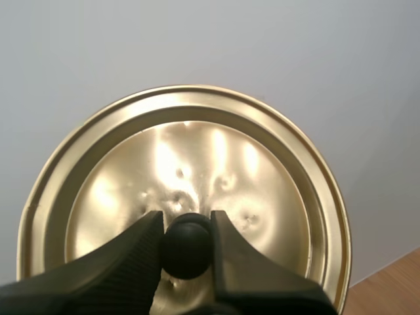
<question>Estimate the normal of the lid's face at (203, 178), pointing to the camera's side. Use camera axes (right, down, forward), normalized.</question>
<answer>(0.02, -0.12, -0.99)</answer>
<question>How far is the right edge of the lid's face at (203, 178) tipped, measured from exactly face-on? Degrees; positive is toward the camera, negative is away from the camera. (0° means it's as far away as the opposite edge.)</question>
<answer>0</answer>
